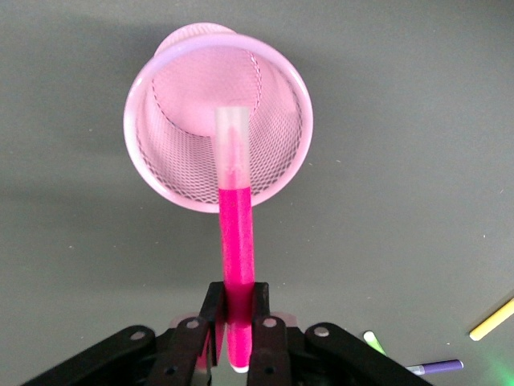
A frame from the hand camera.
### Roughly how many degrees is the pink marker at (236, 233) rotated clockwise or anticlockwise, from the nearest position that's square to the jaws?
anticlockwise by 1°

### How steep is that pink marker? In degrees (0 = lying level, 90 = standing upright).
25°

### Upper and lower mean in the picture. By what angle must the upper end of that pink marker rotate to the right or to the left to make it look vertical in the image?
turn it right by 3°

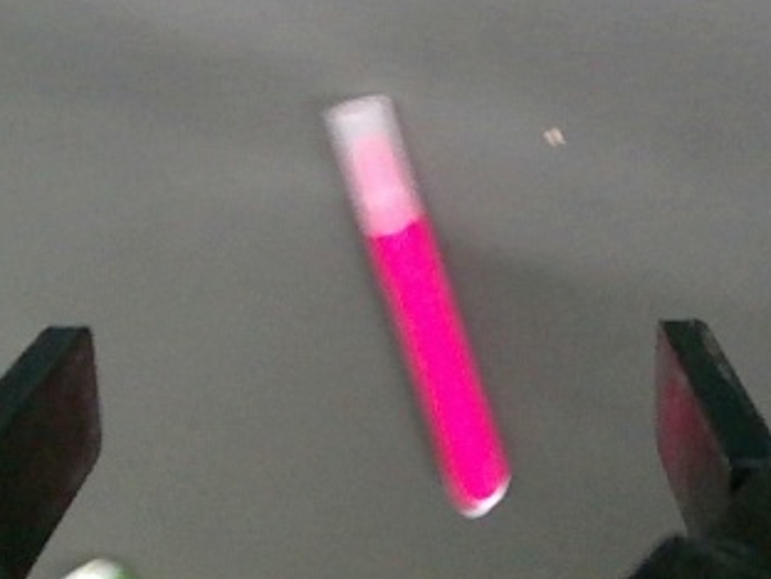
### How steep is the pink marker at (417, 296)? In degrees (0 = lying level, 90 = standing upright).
0°

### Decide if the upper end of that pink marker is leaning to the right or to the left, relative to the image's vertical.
left

